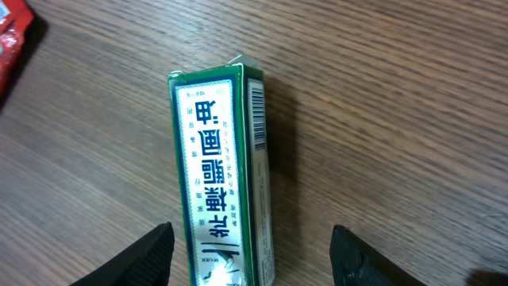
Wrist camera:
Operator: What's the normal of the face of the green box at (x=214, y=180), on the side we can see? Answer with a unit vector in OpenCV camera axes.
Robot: (-0.28, 0.10, -0.96)
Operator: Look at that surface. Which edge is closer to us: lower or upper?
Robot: Upper
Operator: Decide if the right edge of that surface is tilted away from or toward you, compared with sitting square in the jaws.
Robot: Toward
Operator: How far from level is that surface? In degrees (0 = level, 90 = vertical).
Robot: 1 degree
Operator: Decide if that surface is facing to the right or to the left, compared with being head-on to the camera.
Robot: Left
